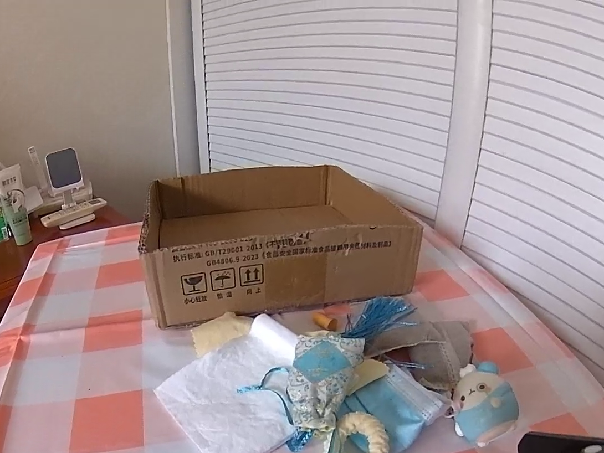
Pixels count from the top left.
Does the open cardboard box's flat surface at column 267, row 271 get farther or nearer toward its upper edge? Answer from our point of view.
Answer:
Nearer
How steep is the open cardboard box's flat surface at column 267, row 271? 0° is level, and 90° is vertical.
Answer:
90 deg
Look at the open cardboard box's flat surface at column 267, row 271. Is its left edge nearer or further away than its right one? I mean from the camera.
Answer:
Nearer
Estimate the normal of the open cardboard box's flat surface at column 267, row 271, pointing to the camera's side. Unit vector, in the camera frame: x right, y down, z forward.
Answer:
(0.31, 0.38, -0.87)
